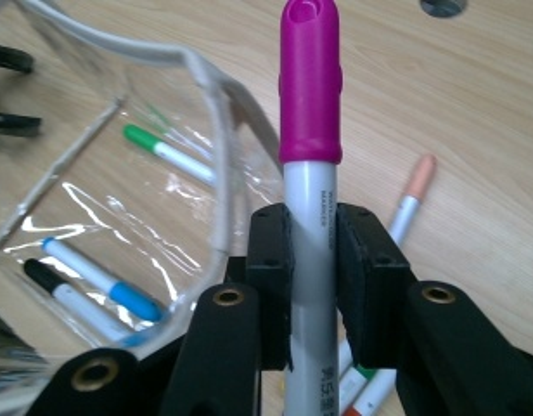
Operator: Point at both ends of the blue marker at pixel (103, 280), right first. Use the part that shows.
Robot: (159, 317) and (43, 240)
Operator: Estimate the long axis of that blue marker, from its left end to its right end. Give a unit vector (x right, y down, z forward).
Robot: [0.85, 0.45, -0.27]
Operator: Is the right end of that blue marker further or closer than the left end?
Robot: closer
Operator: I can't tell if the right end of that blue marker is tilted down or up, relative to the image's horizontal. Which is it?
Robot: down
